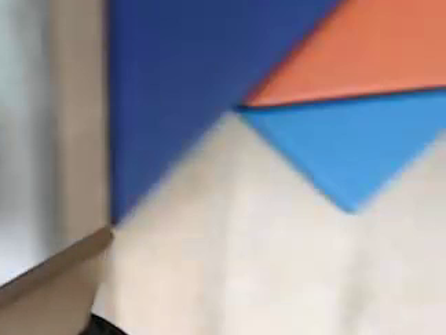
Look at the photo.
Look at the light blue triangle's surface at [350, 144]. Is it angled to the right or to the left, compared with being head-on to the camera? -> right
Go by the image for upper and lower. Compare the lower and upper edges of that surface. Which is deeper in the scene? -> lower
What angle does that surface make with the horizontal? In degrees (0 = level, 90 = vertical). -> 2°
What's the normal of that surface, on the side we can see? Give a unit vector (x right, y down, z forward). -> (0.30, 0.32, -0.90)
